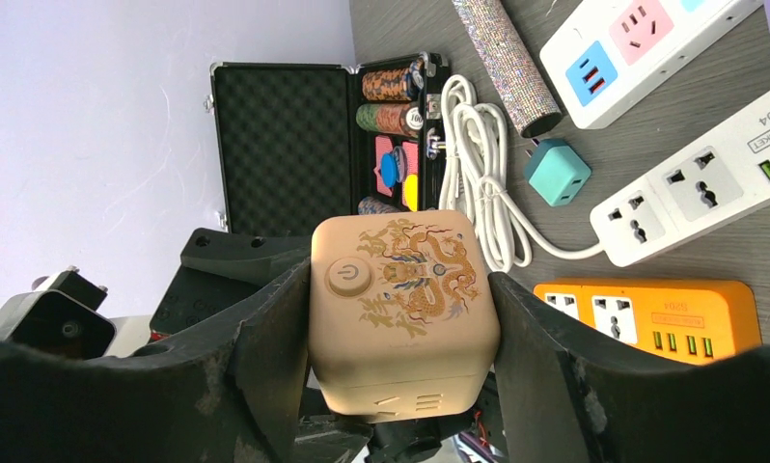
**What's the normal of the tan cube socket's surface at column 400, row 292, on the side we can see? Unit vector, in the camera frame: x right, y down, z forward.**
[-0.05, -0.62, -0.79]

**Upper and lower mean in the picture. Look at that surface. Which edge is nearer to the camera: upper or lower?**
lower

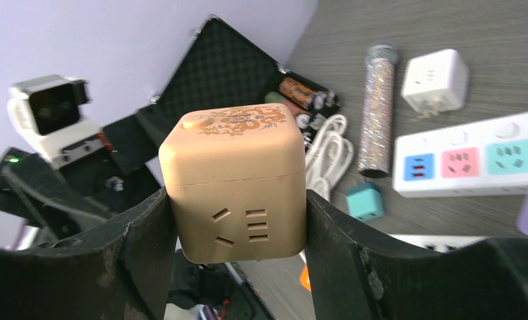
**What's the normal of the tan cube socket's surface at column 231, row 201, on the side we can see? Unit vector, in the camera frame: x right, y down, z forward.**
[0.04, 0.38, -0.93]

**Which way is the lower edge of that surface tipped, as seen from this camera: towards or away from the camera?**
away

